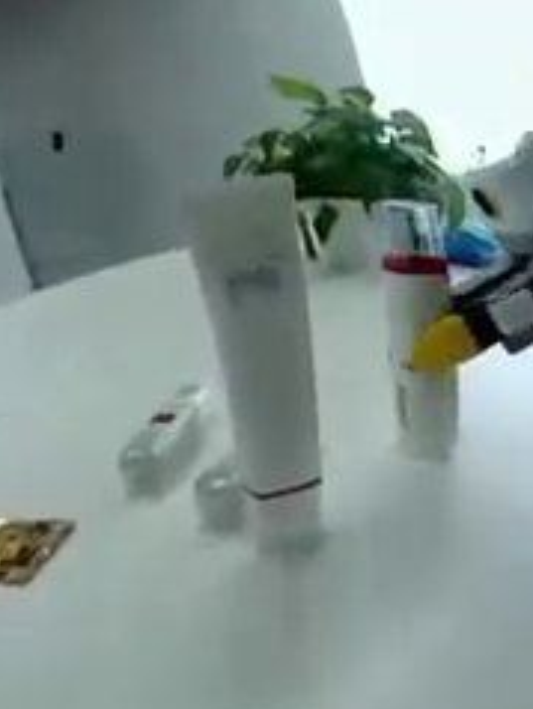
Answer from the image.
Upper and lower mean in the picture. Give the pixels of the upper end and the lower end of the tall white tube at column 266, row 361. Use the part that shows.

column 229, row 178 and column 287, row 549

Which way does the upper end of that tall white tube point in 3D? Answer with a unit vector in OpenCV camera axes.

[-0.11, -0.95, -0.28]

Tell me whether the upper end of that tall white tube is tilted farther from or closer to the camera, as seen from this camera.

Closer to the camera.

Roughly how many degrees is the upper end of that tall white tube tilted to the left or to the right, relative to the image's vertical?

9° to the left.

